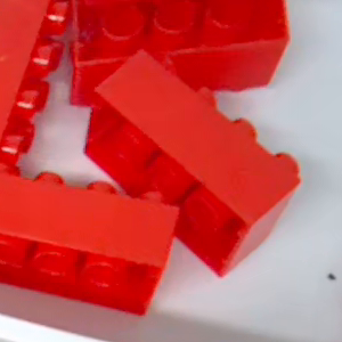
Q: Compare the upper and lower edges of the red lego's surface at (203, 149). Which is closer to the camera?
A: Lower.
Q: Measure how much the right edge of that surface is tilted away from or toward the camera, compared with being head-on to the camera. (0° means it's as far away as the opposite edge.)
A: 14° away.
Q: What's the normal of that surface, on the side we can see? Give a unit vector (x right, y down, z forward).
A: x=0.18, y=-0.53, z=-0.83
